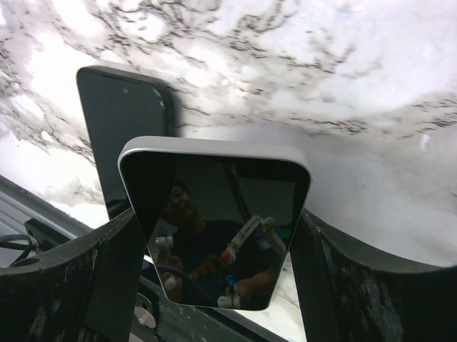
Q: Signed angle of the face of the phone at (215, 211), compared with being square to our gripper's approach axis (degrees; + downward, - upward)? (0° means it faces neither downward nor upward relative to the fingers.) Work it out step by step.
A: Normal (right, down, forward): [-0.09, 0.66, -0.74]
Fingers: [0.00, -0.76, 0.65]
Result: -8
